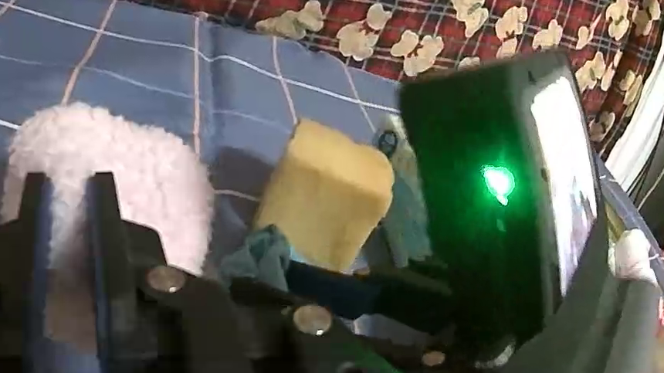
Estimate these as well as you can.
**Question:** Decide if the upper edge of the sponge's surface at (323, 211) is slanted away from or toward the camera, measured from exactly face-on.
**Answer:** toward

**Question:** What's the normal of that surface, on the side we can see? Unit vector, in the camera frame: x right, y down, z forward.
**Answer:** (0.00, 0.51, -0.86)

